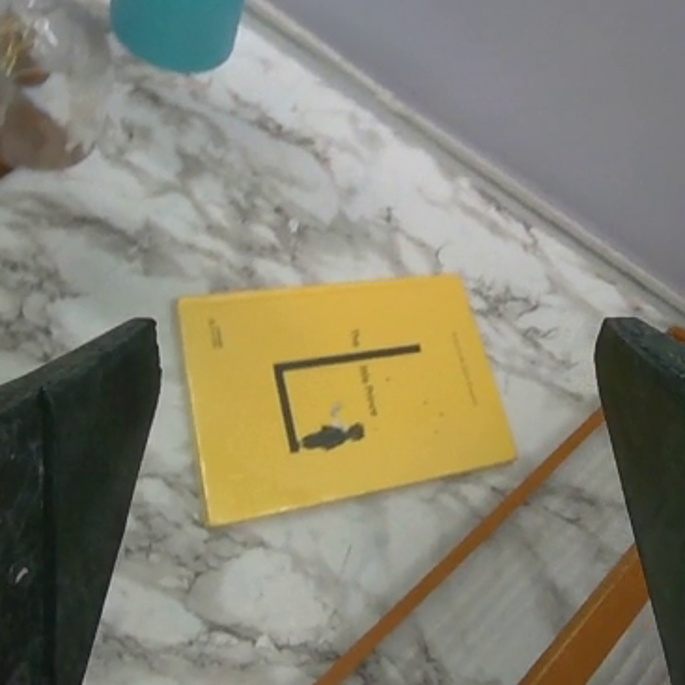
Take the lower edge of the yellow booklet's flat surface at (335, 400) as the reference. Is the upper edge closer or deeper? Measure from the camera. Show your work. Normal (right, down, forward): [0.28, -0.37, -0.89]
Result: Deeper.
